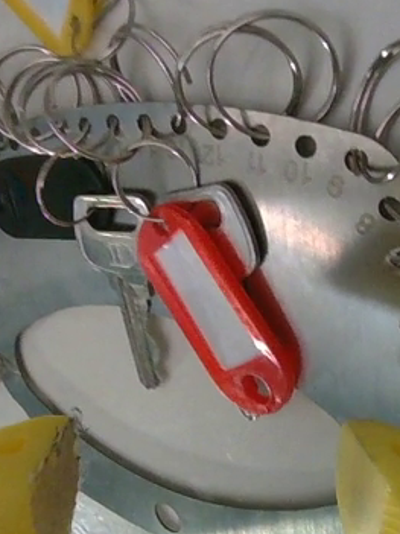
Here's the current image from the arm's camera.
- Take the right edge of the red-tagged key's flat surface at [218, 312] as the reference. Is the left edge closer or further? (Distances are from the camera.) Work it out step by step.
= Normal (right, down, forward): (-0.59, 0.34, -0.73)
Result: Further
